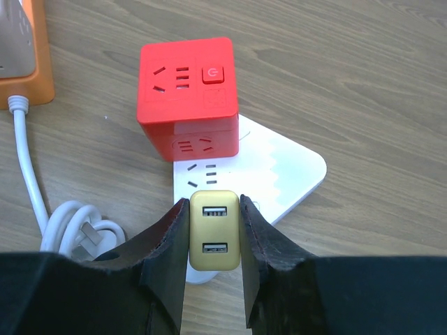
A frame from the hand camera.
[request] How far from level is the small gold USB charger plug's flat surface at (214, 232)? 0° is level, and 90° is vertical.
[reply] 8 degrees
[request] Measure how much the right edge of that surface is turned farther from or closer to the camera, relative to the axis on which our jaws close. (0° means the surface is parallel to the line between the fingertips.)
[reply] farther by 9 degrees
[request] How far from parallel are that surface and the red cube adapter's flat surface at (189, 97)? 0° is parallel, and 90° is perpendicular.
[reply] 10 degrees
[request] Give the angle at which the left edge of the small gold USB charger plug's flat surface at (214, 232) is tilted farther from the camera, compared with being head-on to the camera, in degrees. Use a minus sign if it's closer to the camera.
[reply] -6
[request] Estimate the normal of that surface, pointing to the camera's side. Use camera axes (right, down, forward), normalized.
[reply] x=0.14, y=-0.21, z=-0.97
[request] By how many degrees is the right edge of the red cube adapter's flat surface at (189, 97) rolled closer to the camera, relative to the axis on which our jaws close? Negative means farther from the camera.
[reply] -4
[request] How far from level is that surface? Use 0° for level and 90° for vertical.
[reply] 6 degrees
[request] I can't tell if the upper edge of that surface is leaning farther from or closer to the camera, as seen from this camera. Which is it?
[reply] farther
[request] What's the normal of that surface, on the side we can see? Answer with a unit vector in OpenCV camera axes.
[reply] x=0.05, y=-0.36, z=-0.93
